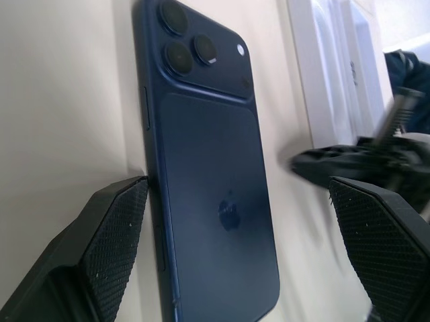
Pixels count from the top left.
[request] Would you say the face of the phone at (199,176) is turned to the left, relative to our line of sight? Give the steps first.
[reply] Normal (right, down, forward): [0.76, -0.13, -0.63]
Result: No
